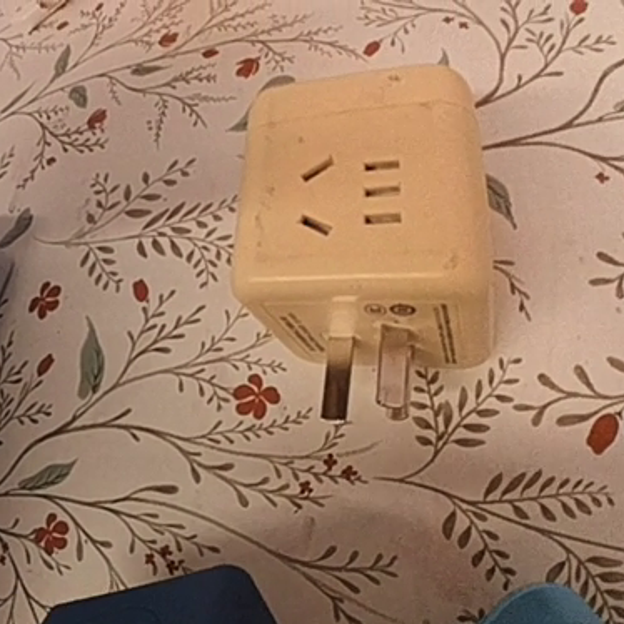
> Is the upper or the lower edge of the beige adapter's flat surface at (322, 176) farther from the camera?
Upper
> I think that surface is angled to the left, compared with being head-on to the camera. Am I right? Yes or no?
Yes
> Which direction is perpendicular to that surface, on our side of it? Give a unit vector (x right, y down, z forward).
[-0.29, -0.35, -0.89]
